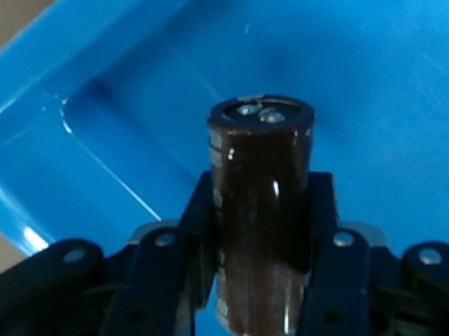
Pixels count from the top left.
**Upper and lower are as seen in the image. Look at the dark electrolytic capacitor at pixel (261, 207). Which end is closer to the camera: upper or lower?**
The upper end

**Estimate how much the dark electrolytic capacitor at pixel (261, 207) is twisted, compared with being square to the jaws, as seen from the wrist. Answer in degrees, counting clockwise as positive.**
4

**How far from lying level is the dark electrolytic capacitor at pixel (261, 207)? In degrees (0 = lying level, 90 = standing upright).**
13 degrees

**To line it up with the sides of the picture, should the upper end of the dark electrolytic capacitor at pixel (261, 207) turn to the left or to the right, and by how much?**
Turn it to the left by 2 degrees

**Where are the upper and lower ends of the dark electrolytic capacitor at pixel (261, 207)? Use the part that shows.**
(265, 96) and (256, 335)

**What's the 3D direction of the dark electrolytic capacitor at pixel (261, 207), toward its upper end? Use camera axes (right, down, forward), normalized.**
[0.01, -0.92, -0.39]

